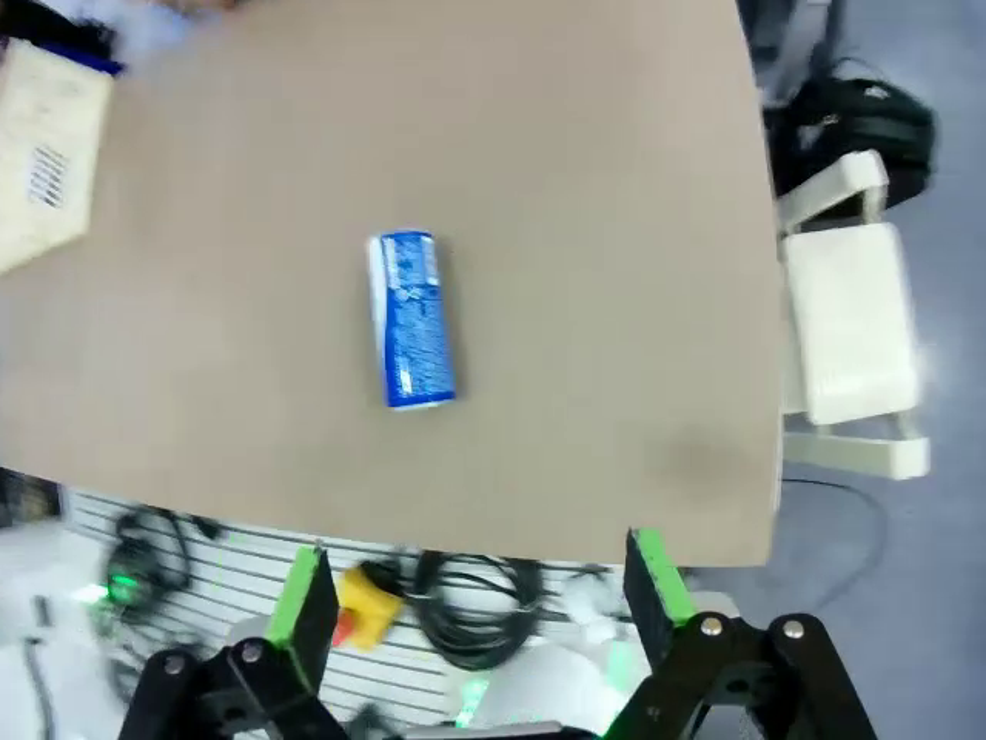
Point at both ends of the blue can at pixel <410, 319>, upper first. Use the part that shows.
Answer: <402, 231> and <420, 408>
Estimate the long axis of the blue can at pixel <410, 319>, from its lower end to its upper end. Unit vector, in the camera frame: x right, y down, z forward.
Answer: x=-0.12, y=-0.99, z=0.02
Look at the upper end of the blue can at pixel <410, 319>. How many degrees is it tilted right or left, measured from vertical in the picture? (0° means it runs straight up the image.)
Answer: Left by 6 degrees
